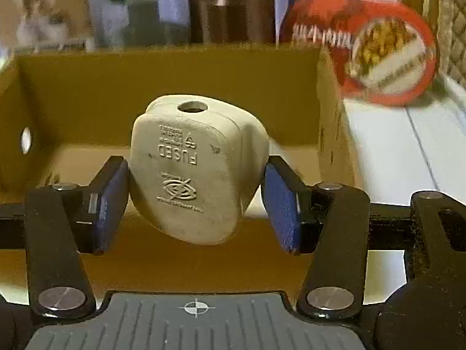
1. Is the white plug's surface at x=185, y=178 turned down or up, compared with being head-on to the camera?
Down.
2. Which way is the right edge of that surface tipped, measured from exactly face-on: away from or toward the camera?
Toward the camera.
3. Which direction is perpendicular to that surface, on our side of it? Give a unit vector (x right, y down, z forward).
[-0.32, 0.45, -0.83]
